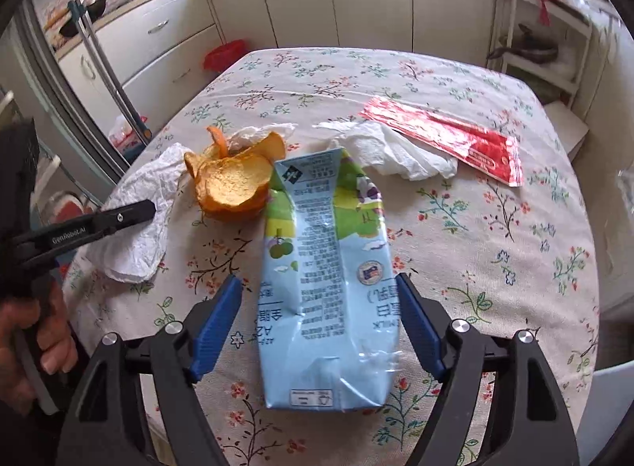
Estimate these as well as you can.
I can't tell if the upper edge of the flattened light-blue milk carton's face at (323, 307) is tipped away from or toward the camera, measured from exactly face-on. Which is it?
Away from the camera
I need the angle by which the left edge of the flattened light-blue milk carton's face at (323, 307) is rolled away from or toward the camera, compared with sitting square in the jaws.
12 deg away from the camera
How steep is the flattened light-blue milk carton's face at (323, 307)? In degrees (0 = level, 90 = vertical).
3 deg
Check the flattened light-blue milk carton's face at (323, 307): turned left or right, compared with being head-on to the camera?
Left
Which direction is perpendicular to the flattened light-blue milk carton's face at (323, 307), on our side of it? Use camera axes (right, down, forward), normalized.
[-0.20, -0.50, -0.84]
